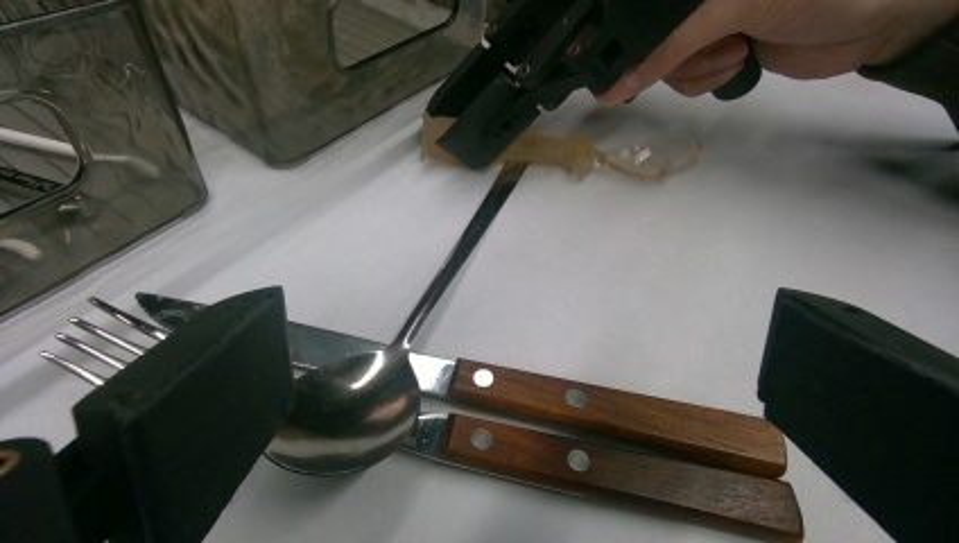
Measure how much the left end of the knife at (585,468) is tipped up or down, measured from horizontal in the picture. 13 degrees up
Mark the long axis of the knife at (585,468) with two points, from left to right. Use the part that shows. (408,426) and (801,519)
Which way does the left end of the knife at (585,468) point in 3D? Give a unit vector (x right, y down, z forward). [-0.98, -0.22, 0.05]
